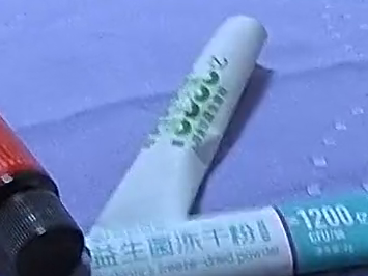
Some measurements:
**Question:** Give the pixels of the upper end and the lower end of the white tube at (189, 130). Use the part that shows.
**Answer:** (251, 18) and (129, 244)

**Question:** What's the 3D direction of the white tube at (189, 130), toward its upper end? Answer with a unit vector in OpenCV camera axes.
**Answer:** x=0.38, y=-0.71, z=0.59

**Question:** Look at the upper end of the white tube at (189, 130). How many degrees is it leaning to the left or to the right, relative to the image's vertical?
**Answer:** To the right by 28 deg.

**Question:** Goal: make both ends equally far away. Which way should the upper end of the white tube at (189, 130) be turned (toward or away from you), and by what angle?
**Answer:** Turn it toward me by 39 deg.

